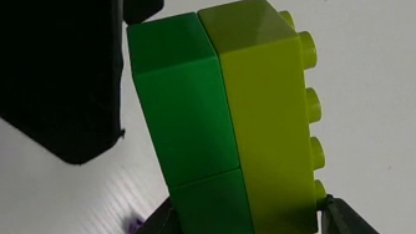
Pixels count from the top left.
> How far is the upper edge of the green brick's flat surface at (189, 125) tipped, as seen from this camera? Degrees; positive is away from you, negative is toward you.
-31
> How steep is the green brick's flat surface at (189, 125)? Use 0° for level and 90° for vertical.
33 deg
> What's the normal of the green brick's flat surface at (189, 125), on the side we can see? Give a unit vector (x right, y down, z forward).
[0.19, 0.49, -0.85]
